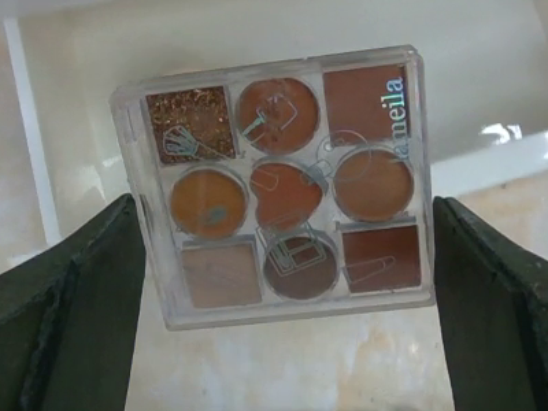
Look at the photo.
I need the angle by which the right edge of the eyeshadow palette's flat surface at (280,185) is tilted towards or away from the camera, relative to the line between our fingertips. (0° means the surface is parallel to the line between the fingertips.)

1 degree towards

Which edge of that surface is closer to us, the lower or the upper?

upper

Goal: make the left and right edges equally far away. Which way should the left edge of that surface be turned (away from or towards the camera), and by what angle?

turn it 2 degrees towards the camera

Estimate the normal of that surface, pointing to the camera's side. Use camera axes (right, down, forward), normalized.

[-0.04, 0.40, -0.92]

